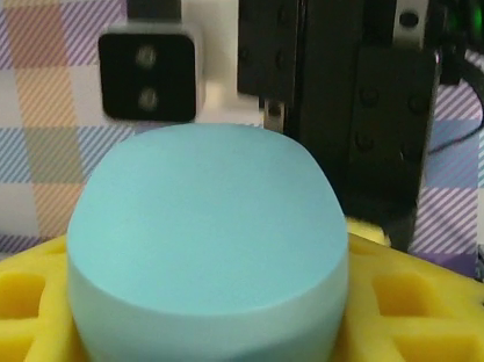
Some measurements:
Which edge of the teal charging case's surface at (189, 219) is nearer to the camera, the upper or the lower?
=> The lower edge.
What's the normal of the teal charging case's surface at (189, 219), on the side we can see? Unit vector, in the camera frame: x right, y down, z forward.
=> [0.01, -0.83, -0.55]
